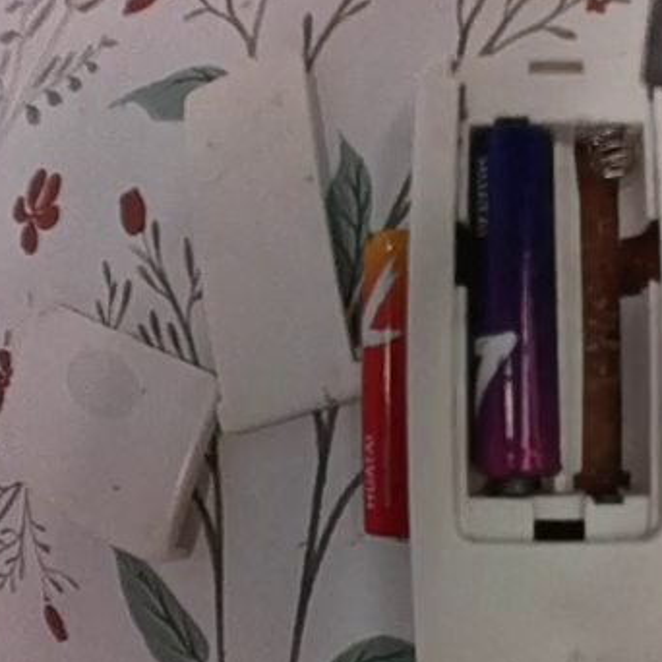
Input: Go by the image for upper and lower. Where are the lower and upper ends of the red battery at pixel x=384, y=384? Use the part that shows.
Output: x=387, y=537 and x=387, y=231
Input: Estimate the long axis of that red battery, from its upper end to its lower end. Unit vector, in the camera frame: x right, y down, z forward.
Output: x=-0.01, y=1.00, z=-0.09
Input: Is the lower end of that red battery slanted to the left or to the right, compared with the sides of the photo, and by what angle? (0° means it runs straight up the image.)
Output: 0 deg
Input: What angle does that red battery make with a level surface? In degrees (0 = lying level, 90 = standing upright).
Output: 1 deg
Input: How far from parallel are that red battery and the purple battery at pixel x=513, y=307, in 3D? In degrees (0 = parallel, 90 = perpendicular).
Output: 2 deg
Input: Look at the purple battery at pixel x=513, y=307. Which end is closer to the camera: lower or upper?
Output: lower
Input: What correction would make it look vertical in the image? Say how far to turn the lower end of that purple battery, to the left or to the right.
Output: 0 deg
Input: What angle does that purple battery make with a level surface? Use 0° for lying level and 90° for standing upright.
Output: 2 deg
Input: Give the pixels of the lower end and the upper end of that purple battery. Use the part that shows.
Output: x=513, y=494 and x=516, y=120
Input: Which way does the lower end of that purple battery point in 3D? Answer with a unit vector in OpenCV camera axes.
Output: x=-0.02, y=0.99, z=-0.13
